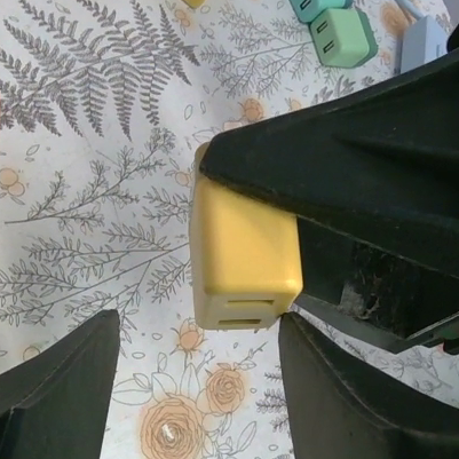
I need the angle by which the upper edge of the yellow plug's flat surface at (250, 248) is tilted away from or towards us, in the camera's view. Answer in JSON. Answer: {"direction": "away", "degrees": 14}
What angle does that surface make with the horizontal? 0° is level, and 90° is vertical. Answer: 24°
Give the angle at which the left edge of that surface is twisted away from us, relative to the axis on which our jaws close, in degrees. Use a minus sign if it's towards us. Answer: -6
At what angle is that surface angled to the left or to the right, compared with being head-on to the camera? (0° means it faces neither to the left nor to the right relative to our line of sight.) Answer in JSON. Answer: {"direction": "right", "degrees": 11}
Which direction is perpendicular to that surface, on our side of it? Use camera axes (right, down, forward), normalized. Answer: (0.14, -0.28, -0.95)
